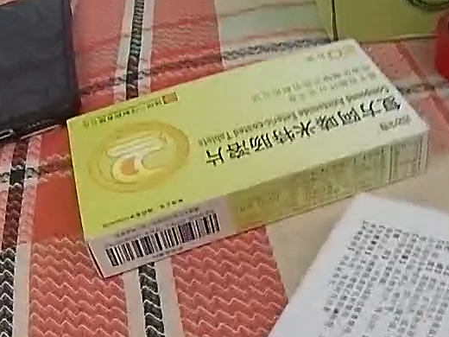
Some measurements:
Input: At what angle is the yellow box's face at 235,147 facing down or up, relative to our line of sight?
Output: Up by 48 deg
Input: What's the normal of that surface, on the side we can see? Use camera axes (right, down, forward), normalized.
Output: [-0.15, -0.72, -0.68]
